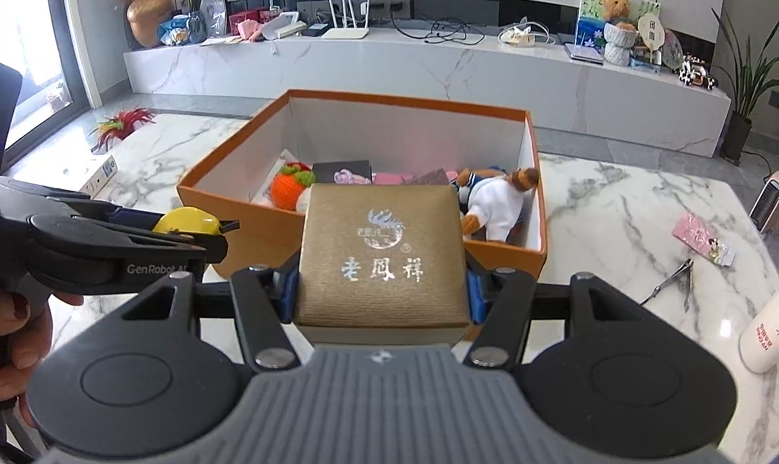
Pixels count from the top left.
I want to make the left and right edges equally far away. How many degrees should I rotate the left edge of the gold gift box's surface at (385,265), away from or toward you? Turn it 1° away from me.
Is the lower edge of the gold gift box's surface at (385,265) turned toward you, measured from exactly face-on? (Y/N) Y
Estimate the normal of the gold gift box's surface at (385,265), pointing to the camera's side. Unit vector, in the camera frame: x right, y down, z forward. x=0.02, y=-0.49, z=-0.87
